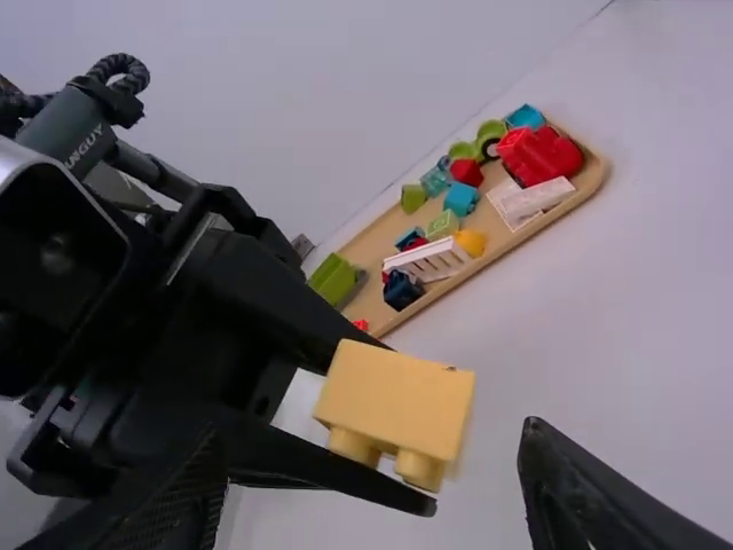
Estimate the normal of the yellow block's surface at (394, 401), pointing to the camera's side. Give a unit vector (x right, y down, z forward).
[-0.16, -0.47, -0.87]
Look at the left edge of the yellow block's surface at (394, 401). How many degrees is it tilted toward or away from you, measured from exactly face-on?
6° away from me
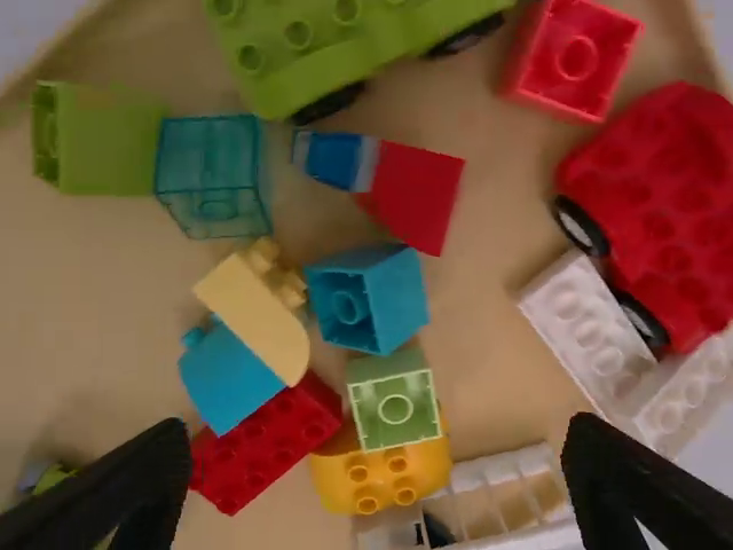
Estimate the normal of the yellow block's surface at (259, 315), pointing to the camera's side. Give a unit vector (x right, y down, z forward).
[0.03, 0.22, -0.98]
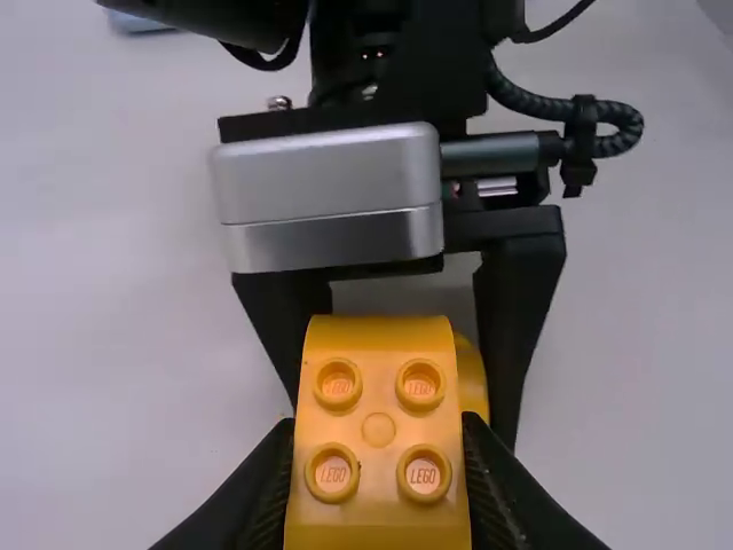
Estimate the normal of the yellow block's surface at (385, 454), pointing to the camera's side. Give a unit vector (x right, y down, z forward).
[-0.07, -0.56, -0.82]
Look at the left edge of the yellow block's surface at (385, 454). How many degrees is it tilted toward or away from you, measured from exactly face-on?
2° away from me
